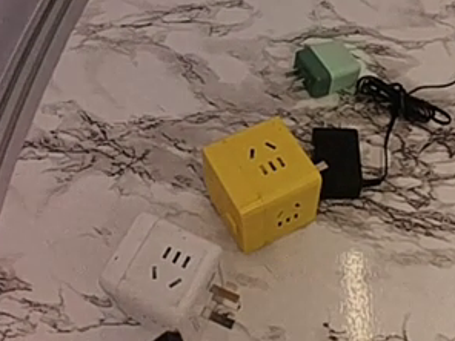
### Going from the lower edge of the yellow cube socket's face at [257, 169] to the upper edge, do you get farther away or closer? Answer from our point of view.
farther away

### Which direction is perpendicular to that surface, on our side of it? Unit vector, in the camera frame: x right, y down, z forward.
(-0.03, -0.53, -0.85)

